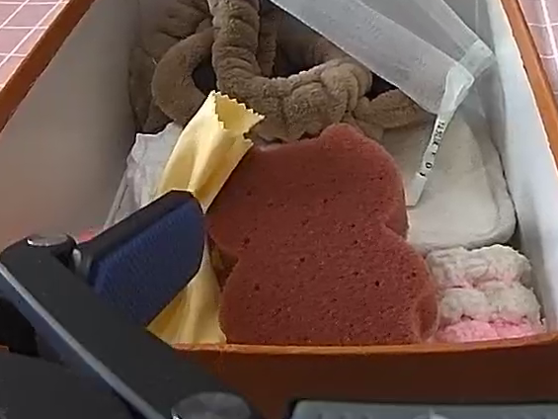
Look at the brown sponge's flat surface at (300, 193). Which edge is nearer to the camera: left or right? Right
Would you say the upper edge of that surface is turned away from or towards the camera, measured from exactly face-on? Away
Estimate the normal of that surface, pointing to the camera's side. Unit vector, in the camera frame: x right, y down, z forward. x=-0.17, y=-0.54, z=-0.82
